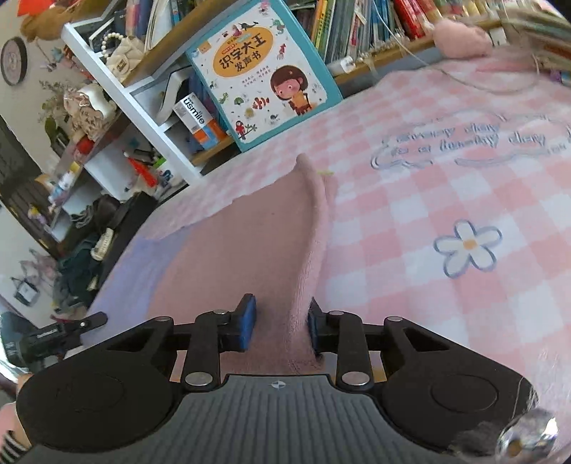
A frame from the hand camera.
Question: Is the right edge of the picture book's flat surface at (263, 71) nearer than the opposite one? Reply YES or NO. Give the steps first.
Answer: Normal (right, down, forward): (-0.29, 0.47, -0.83)
Result: YES

